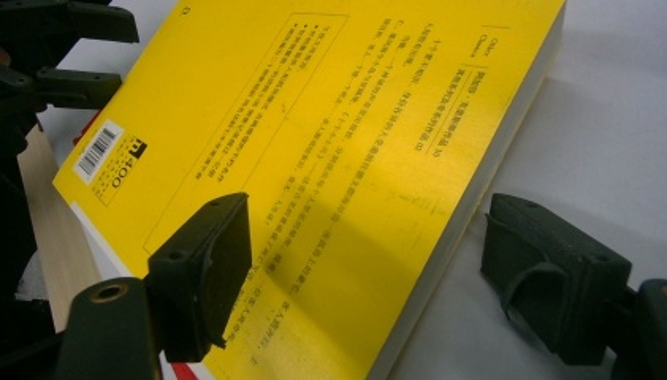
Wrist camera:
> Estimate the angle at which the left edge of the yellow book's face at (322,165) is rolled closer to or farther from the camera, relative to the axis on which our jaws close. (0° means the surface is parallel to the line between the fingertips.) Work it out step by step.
Normal (right, down, forward): x=-0.46, y=-0.33, z=-0.83
Line between the fingertips: x=1.00, y=0.01, z=0.00
Result: 27° farther
